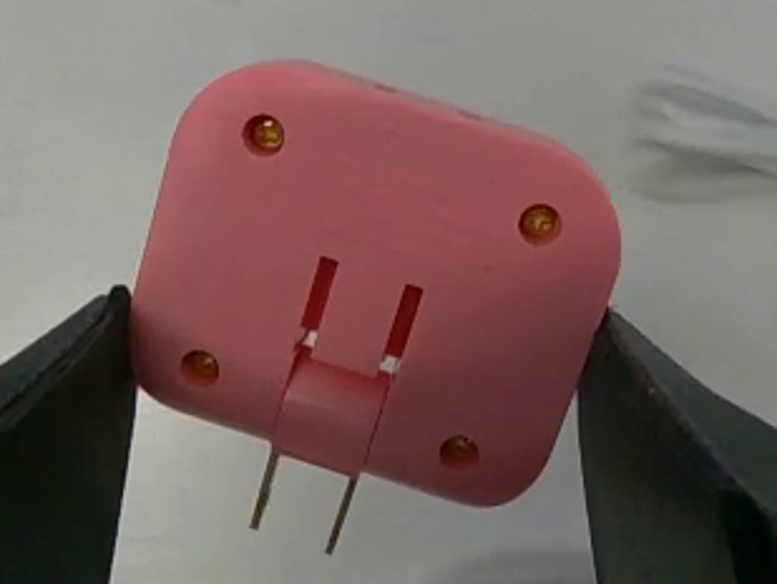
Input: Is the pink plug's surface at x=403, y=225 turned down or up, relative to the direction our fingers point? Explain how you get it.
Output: Normal (right, down, forward): x=-0.09, y=0.28, z=-0.95
Fingers: x=0.02, y=-0.82, z=0.57
Result: up
